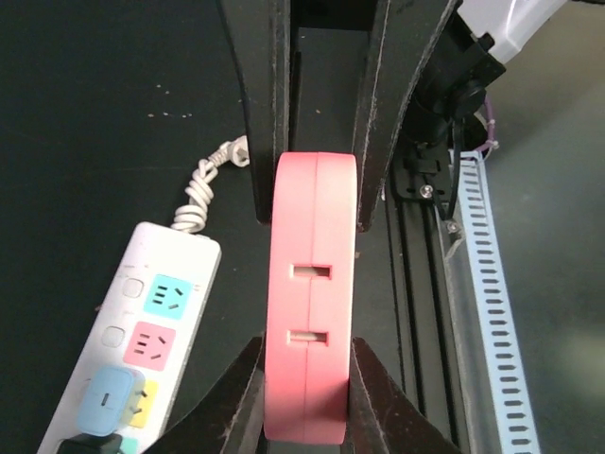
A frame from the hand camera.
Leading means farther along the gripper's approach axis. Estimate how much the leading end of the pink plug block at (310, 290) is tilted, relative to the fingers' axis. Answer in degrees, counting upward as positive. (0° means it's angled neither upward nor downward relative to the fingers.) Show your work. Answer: Ends: upper (310, 153); lower (310, 443)
Axis, lower to upper (right, down, forward): x=0.00, y=-1.00, z=0.05
Fingers: x=0.02, y=-0.42, z=0.91
Result: 62
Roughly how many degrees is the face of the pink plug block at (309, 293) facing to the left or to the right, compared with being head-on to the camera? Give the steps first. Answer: Normal (right, down, forward): x=-0.02, y=-0.05, z=-1.00
Result: 0°
